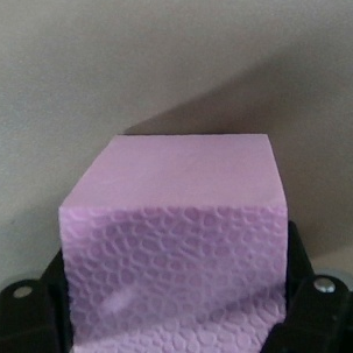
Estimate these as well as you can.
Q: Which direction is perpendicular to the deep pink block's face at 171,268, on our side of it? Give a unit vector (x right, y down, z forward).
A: (-0.11, 0.34, -0.93)
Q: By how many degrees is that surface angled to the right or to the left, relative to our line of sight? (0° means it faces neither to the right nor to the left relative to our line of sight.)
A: 8° left
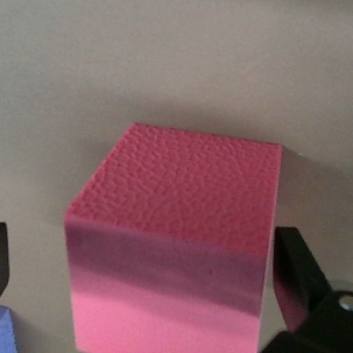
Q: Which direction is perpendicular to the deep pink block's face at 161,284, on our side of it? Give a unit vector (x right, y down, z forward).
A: (-0.26, 0.55, -0.80)
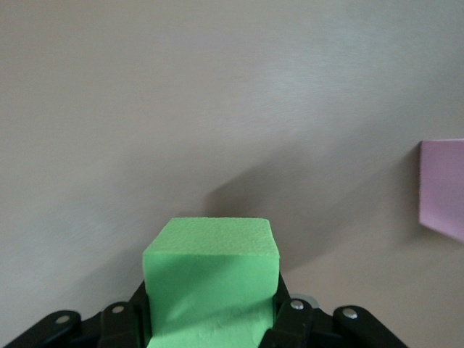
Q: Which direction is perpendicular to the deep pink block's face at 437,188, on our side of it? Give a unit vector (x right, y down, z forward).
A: (-1.00, 0.04, 0.02)
